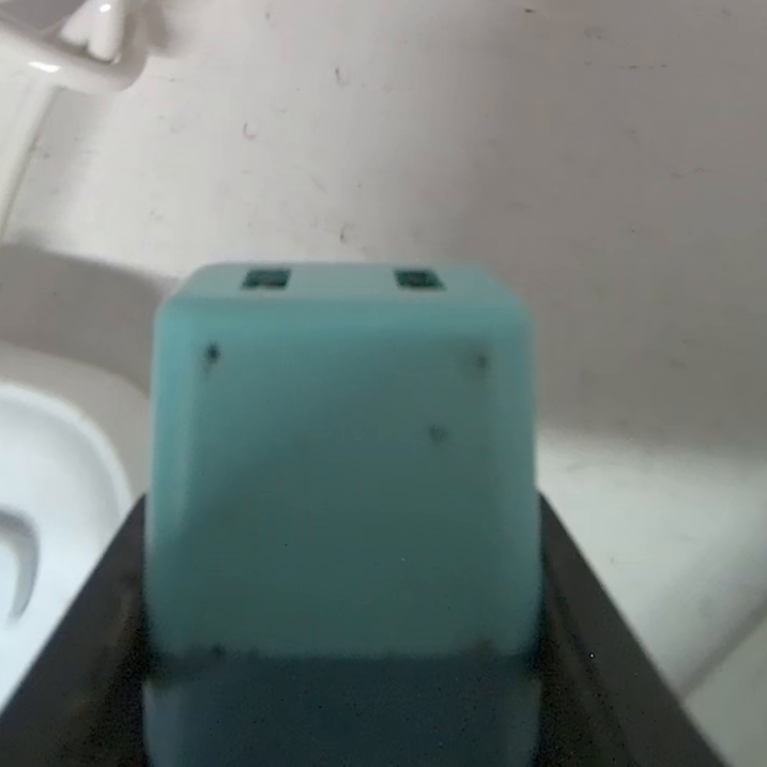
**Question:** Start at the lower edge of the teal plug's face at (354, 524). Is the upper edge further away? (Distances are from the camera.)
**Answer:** nope

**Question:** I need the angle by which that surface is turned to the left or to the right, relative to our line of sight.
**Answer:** 4° right

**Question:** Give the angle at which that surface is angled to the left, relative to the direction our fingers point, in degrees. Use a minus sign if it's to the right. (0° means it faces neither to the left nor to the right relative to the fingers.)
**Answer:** -2

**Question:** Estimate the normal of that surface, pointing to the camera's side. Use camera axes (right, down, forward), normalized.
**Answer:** x=0.10, y=0.28, z=-0.95

